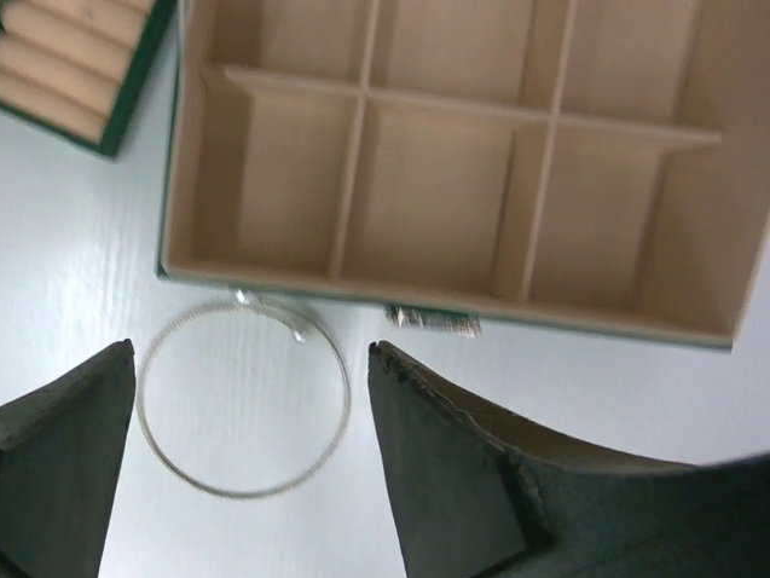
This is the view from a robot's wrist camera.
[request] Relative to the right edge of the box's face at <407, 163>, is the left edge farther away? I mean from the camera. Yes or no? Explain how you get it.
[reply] Normal (right, down, forward): x=0.20, y=0.12, z=-0.97
Result: No.
